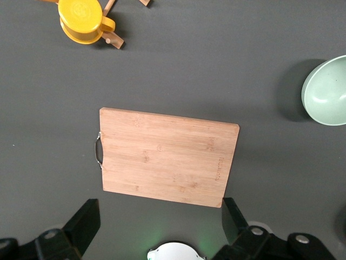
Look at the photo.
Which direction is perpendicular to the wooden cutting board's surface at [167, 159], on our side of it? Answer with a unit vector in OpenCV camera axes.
(-0.11, 0.36, -0.93)

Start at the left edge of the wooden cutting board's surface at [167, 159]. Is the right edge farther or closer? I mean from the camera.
Closer.

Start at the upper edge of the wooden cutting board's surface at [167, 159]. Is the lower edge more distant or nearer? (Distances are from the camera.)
More distant.

